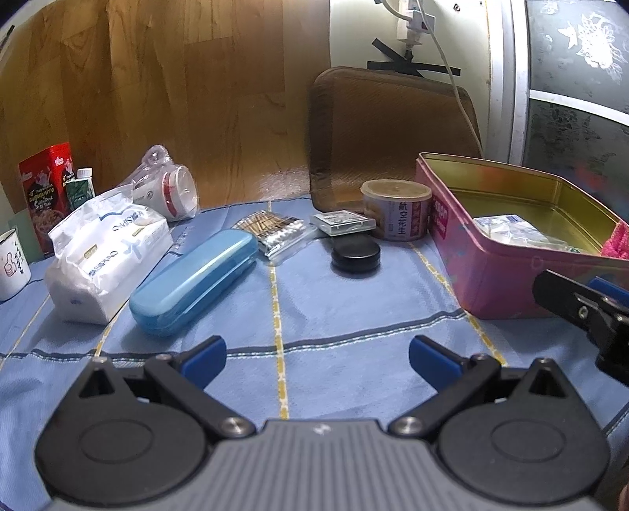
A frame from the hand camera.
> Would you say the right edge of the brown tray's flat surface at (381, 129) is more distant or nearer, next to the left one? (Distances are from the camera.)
more distant
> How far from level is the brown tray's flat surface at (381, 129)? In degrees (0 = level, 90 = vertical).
79 deg
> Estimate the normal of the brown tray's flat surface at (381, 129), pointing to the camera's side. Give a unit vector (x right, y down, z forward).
(0.08, 0.34, -0.94)
